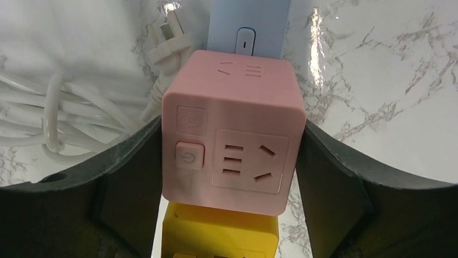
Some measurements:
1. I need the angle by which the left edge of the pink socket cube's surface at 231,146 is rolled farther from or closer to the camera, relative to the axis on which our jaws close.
4° farther
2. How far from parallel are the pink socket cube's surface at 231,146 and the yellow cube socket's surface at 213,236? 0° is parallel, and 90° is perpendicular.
0°
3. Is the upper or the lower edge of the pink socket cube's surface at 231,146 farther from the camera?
lower
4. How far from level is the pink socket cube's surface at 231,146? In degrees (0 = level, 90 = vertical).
4°
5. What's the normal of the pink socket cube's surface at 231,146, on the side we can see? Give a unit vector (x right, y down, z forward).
(-0.08, 0.47, -0.88)
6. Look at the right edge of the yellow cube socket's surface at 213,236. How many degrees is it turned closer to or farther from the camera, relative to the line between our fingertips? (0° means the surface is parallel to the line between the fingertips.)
4° closer
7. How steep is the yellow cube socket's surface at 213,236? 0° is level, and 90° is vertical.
3°
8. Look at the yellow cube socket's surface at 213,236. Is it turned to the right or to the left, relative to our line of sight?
left
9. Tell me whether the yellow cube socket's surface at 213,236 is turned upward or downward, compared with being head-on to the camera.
down
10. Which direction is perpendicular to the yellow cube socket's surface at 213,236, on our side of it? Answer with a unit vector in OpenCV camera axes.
(-0.08, 0.46, -0.88)
